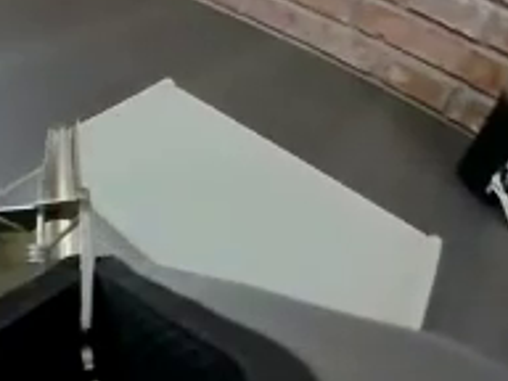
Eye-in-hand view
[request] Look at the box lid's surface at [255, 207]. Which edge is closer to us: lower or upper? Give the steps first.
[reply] Normal (right, down, forward): (0.31, -0.63, -0.72)
Result: lower
